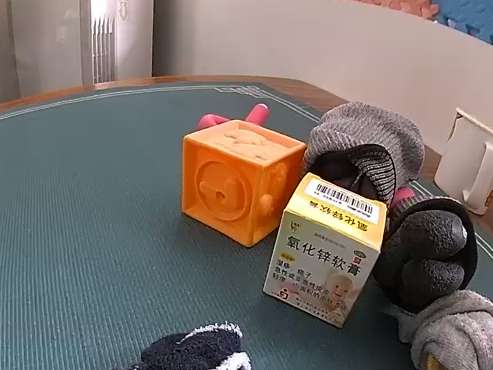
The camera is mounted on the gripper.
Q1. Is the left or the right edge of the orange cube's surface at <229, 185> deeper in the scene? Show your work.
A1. Normal (right, down, forward): (-0.51, 0.33, -0.79)
Result: Left.

